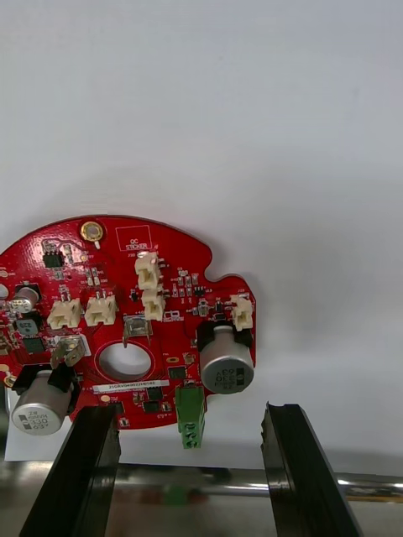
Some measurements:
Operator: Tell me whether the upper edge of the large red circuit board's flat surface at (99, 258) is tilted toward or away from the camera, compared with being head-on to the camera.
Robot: Toward the camera
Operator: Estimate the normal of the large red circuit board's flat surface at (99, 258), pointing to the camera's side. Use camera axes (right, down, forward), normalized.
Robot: (0.06, 0.49, -0.87)
